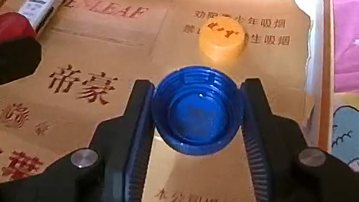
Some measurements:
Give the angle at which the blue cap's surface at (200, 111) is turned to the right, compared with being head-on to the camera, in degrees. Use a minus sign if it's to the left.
-3

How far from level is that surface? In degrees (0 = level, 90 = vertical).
10 degrees

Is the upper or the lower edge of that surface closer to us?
Lower

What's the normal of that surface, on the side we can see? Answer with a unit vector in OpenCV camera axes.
(-0.10, -0.33, -0.94)

